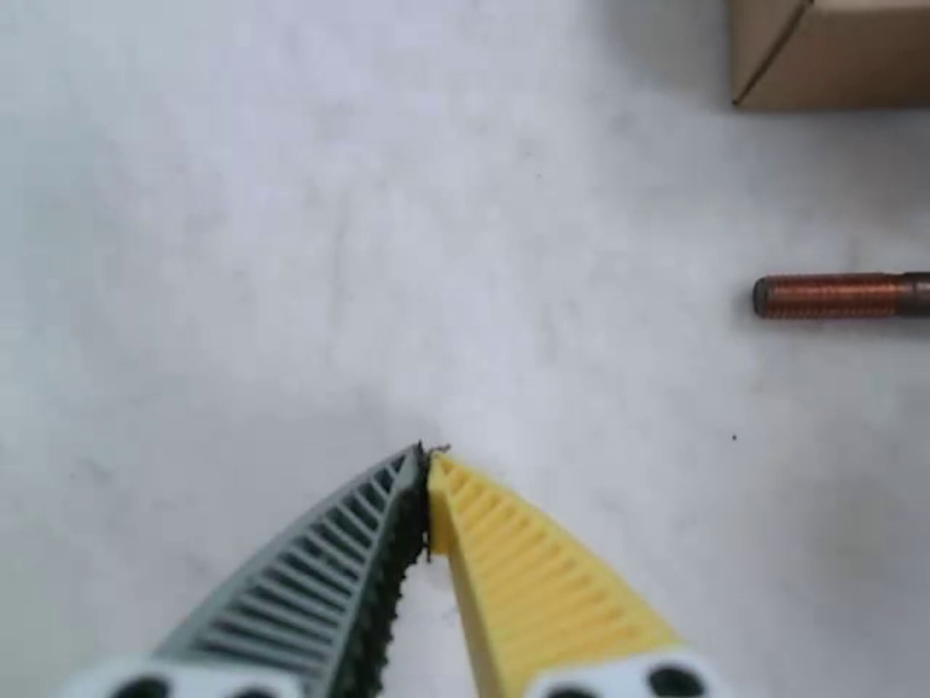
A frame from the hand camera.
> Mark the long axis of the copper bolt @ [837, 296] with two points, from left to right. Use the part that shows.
[753, 299] and [929, 294]
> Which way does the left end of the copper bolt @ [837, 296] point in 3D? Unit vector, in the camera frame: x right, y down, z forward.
x=-0.99, y=0.02, z=0.15
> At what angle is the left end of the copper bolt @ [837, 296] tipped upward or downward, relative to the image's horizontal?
2° down
